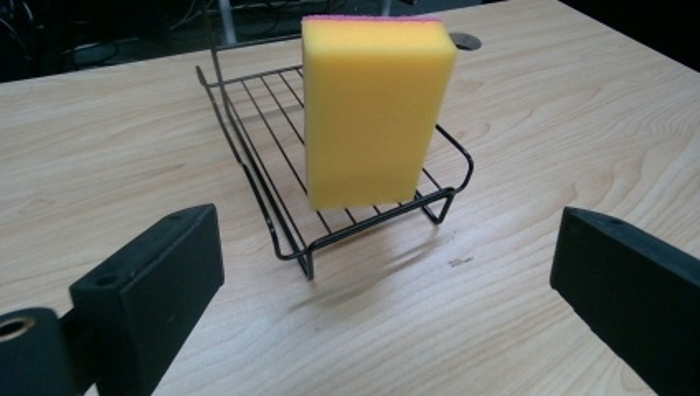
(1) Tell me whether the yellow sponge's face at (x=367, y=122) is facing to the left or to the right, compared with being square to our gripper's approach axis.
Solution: right
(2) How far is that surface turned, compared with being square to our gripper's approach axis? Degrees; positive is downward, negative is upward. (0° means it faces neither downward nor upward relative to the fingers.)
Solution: 32
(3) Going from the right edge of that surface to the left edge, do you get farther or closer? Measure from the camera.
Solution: closer
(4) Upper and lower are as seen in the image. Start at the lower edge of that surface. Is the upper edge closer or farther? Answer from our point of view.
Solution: closer
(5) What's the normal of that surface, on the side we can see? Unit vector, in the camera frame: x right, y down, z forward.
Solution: x=0.17, y=0.75, z=-0.64
